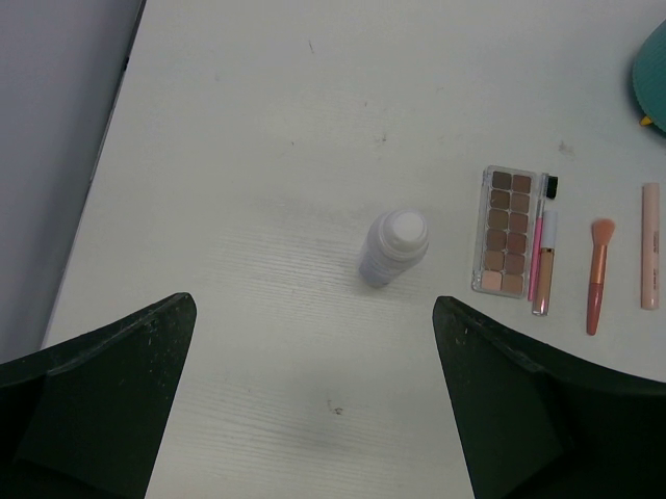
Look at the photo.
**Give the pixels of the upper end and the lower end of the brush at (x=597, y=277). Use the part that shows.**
(x=603, y=219) and (x=591, y=335)

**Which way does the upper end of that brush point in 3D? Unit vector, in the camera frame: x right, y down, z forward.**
[0.22, -0.95, 0.20]

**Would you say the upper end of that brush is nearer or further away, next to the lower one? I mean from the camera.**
Further away.

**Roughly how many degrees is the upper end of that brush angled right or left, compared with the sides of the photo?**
6 degrees right.

